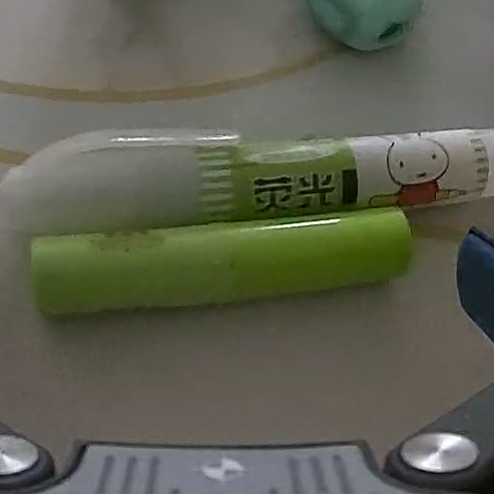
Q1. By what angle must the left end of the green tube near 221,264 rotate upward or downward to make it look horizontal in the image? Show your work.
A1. Ends: left 31,280; right 411,239
Result: turn it 6 deg upward

